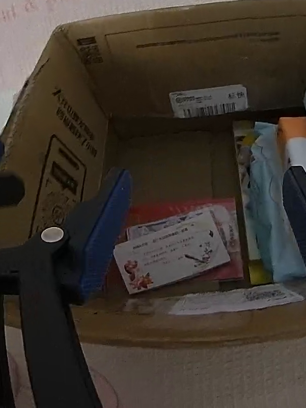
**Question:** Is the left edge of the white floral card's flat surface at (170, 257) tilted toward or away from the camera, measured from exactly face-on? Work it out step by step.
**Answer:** Normal (right, down, forward): [-0.23, -0.33, -0.92]
Result: away

